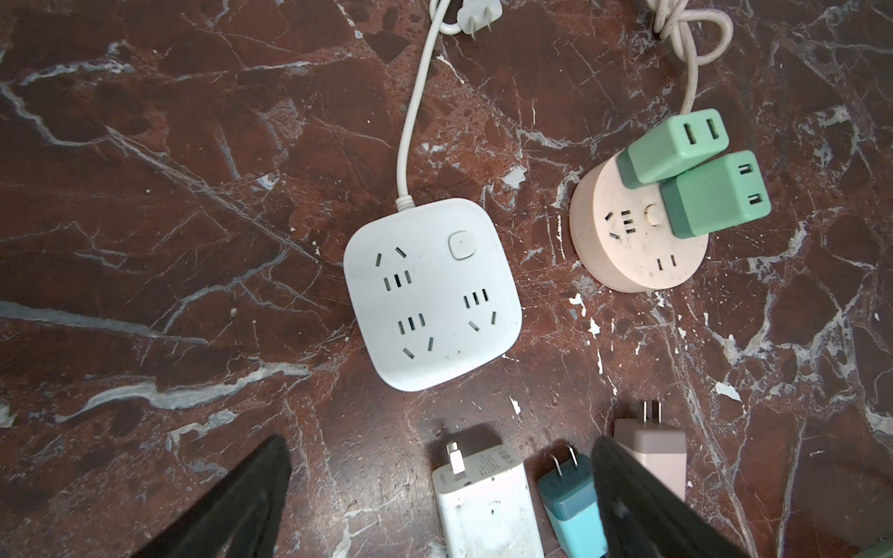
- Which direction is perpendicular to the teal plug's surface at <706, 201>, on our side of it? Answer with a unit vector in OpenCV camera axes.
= (-0.90, 0.27, -0.33)
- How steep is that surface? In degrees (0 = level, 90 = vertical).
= 84°
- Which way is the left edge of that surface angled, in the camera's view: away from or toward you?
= Away
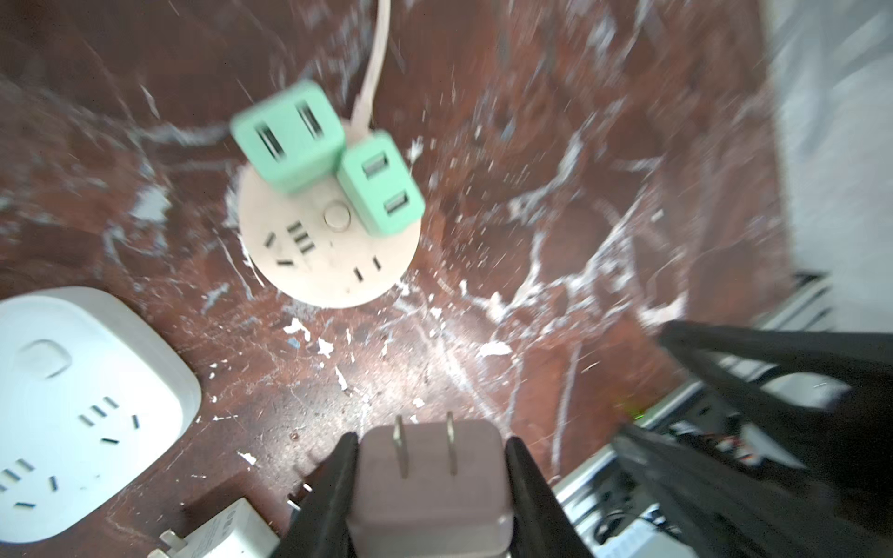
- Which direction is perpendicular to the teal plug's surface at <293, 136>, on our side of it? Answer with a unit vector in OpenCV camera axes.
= (0.31, 0.11, -0.94)
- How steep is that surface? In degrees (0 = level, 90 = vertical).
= 2°
